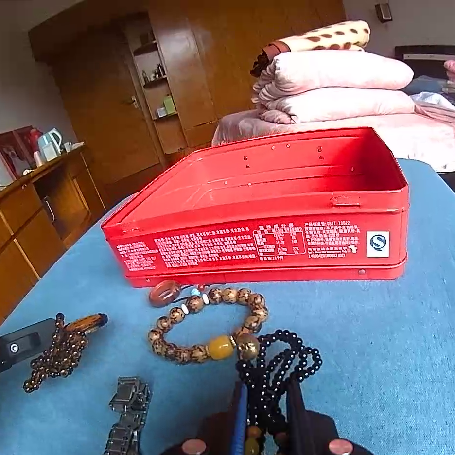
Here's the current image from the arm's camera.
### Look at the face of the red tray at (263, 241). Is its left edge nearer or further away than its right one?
Further away.

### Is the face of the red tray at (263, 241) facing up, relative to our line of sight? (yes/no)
No.

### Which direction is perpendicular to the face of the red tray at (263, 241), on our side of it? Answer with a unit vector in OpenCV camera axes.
(-0.30, 0.48, -0.82)

